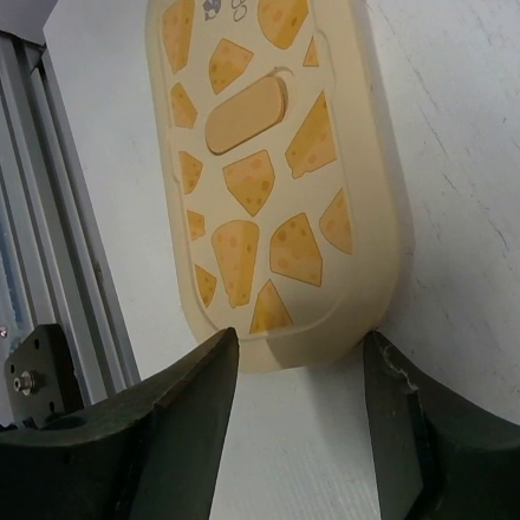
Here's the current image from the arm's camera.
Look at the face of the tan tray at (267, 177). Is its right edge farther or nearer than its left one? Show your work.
Normal (right, down, forward): [-0.66, -0.03, -0.75]
Result: nearer
